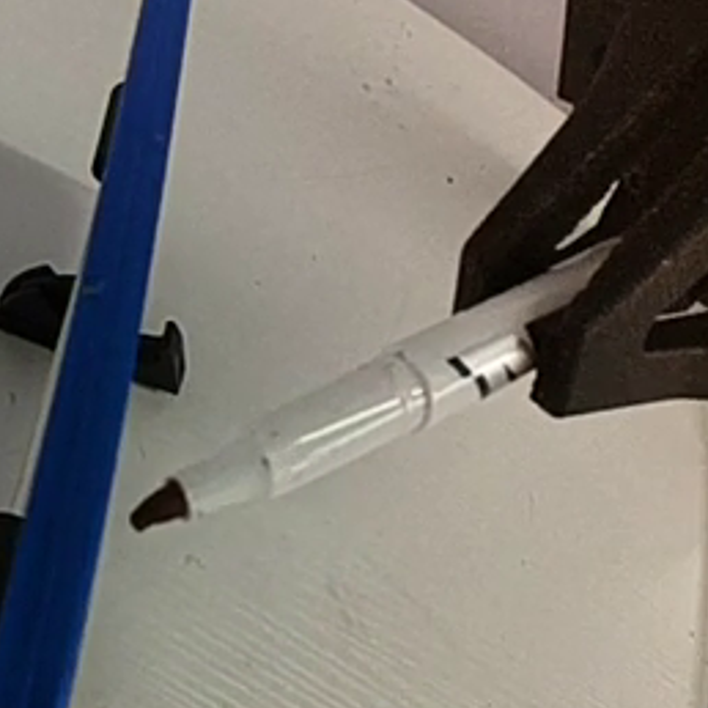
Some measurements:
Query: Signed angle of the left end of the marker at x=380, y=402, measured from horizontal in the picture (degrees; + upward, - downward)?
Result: -29
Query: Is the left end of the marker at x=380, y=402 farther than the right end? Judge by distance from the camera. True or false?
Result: False.
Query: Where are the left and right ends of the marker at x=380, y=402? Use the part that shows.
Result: x=137, y=534 and x=619, y=261
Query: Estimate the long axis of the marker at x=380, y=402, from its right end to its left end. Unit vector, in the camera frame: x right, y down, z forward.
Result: [-0.75, 0.39, -0.53]
